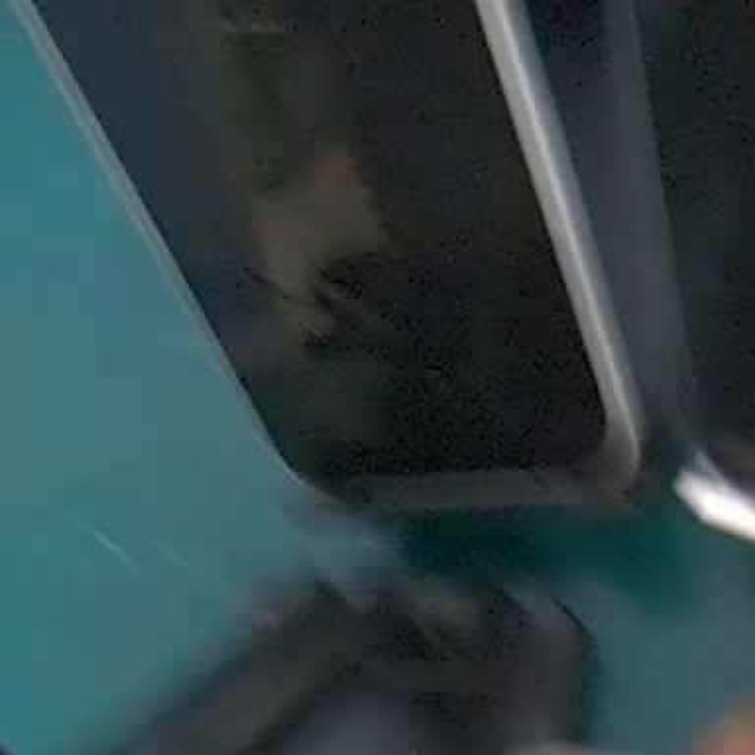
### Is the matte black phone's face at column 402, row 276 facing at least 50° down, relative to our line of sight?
No.

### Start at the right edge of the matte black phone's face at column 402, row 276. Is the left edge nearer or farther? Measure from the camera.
Farther.

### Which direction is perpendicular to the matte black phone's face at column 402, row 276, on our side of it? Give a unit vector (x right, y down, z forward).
x=-0.32, y=0.59, z=-0.74

